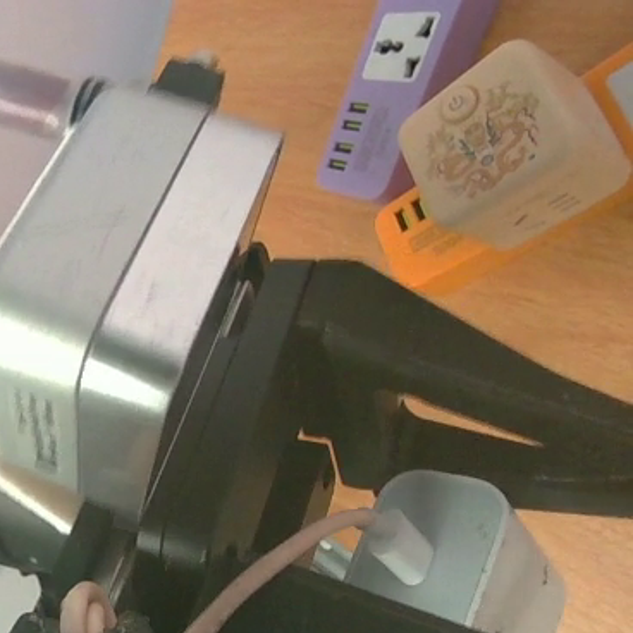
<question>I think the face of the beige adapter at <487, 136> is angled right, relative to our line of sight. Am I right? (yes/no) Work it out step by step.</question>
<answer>Normal (right, down, forward): (-0.59, -0.12, -0.80)
Result: no</answer>
